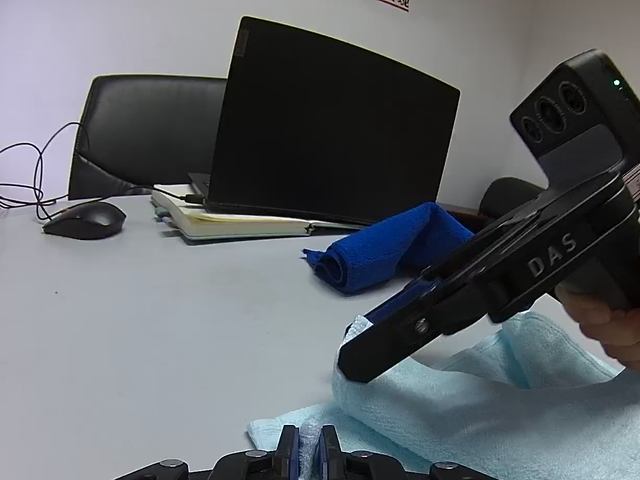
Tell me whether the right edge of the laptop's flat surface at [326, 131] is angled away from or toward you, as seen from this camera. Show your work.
Normal (right, down, forward): x=0.42, y=0.29, z=-0.86
Result: Away
